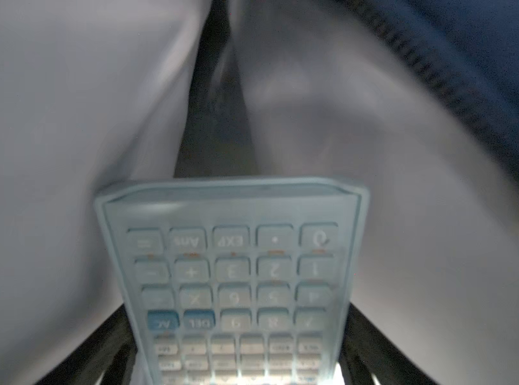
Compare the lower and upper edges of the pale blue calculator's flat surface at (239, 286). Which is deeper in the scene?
Lower
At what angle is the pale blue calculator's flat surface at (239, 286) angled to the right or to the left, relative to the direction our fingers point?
1 deg left
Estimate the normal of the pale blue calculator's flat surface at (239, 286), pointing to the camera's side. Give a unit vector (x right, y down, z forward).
(0.08, 0.29, -0.95)
